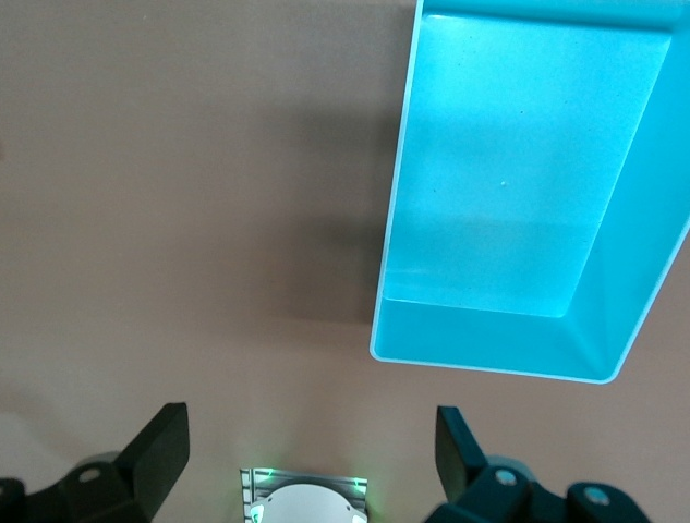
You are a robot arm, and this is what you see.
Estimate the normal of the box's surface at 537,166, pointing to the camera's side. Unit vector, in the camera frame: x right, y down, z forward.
(-0.08, 0.44, -0.90)
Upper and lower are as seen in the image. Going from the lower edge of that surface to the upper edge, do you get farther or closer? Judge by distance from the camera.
Closer
